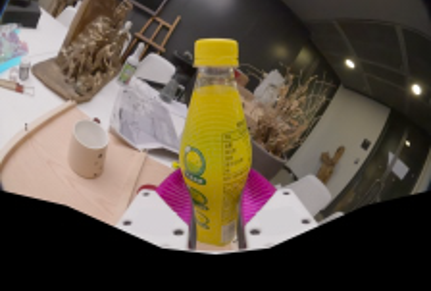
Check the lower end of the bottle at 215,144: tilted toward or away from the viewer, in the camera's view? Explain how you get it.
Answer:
Ends: lower 215,245; upper 215,39
Axis, upper to lower (right, down, forward): x=0.00, y=0.94, z=0.34
Result: Away.
